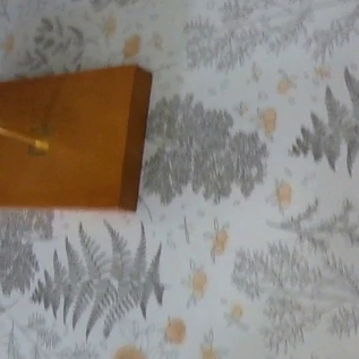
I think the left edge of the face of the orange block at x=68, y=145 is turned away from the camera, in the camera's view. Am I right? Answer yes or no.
Yes.
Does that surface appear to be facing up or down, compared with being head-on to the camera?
Up.
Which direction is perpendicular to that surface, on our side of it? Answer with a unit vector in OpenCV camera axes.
x=-0.67, y=-0.23, z=-0.71
